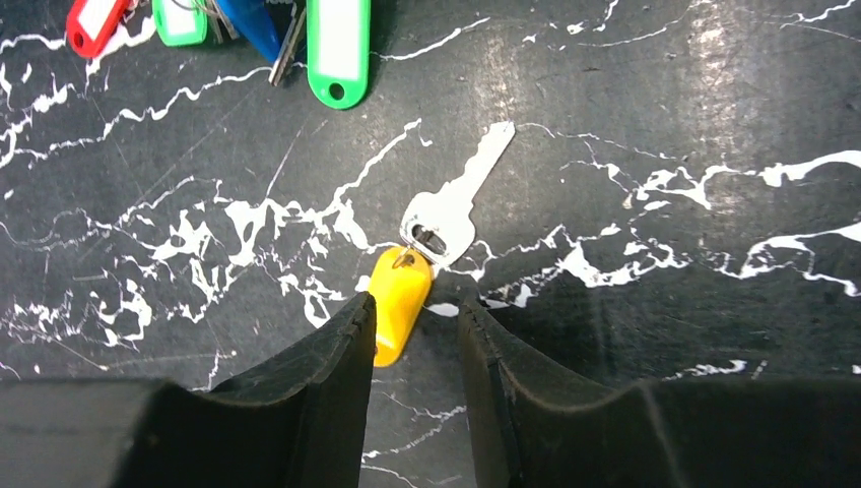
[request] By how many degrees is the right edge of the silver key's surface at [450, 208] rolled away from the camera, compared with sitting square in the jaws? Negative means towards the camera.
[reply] -21
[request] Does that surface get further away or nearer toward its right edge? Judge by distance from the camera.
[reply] Nearer.
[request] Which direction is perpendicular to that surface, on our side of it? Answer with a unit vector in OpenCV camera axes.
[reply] x=-0.34, y=0.11, z=-0.93
